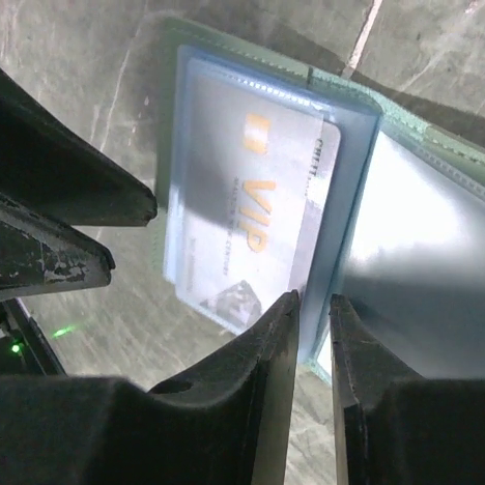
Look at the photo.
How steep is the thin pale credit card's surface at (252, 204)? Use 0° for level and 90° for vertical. 5°
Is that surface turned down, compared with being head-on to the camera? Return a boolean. True
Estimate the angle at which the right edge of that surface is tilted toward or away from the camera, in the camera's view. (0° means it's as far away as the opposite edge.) 47° toward
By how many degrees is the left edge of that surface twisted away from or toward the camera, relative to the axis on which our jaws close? 36° away
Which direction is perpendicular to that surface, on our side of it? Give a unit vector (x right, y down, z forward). (-0.72, 0.26, -0.64)
